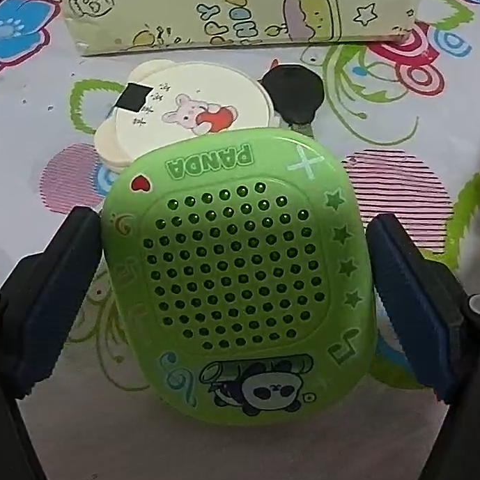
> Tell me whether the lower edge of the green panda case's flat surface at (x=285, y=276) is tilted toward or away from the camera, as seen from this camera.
Away from the camera.
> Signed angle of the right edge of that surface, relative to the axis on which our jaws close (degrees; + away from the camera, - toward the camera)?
-8
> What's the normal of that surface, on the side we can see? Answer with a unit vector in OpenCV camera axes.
x=-0.11, y=0.10, z=-0.99
